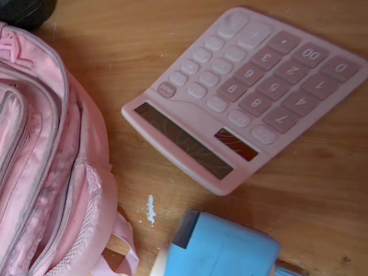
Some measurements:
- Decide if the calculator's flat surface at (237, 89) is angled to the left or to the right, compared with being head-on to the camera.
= Right
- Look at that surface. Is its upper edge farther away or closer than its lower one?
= Farther away
